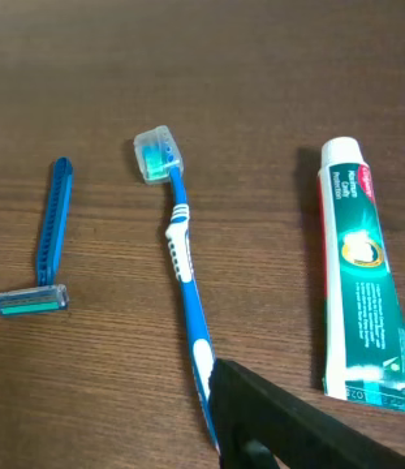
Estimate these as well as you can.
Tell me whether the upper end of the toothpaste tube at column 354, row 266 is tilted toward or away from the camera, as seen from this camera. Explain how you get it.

Ends: upper column 339, row 137; lower column 371, row 405
Axis, lower to upper (right, down, forward): (0.07, -0.82, 0.57)
Result: Away

